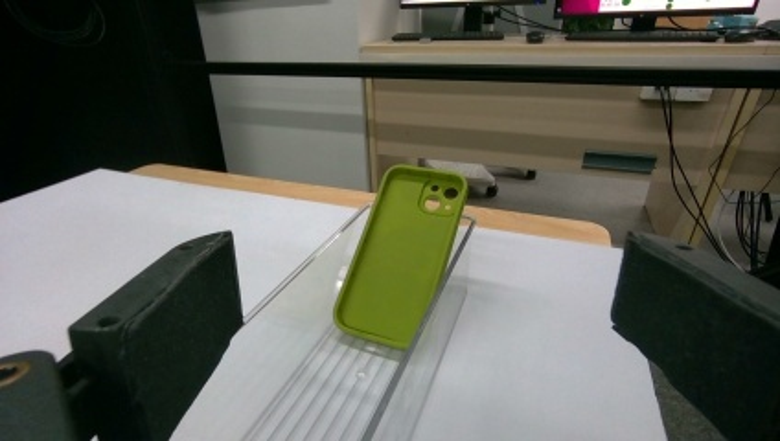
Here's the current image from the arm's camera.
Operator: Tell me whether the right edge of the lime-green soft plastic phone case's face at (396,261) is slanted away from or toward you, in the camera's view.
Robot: Toward
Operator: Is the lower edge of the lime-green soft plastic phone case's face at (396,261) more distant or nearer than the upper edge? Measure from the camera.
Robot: Nearer
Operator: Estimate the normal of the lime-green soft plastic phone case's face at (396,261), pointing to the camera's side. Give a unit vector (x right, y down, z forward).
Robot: x=-0.21, y=-0.45, z=-0.87
